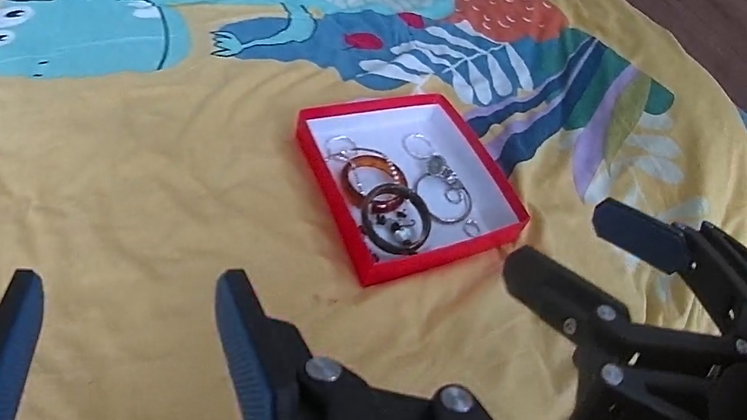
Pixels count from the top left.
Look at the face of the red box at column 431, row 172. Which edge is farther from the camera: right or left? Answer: the right edge
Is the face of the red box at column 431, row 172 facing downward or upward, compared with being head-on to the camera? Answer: upward
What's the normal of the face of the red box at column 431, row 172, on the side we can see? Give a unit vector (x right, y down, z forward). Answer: (0.28, -0.63, -0.72)
